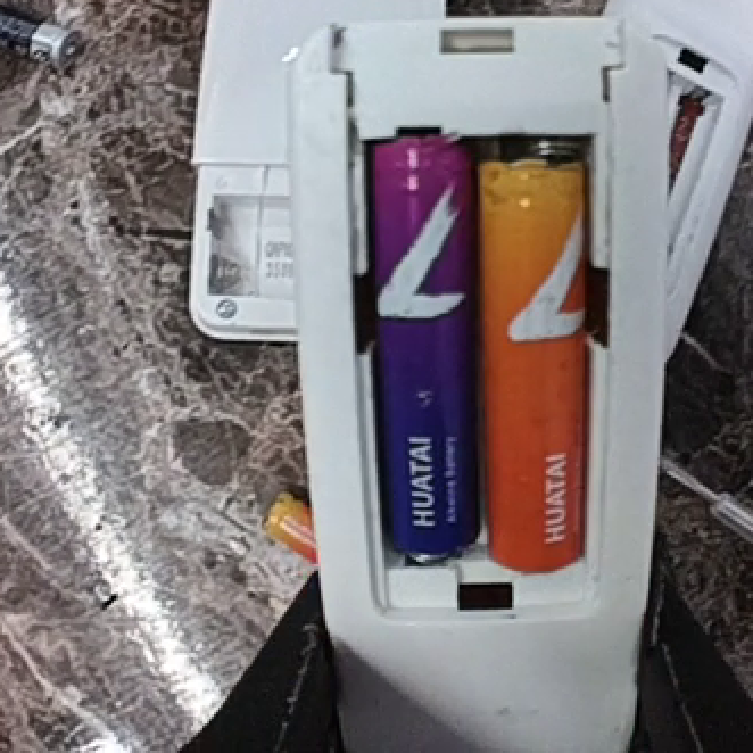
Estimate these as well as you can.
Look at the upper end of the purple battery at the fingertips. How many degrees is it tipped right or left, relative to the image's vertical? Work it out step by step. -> Ends: upper (419, 137); lower (436, 560)
Result: 2 degrees left
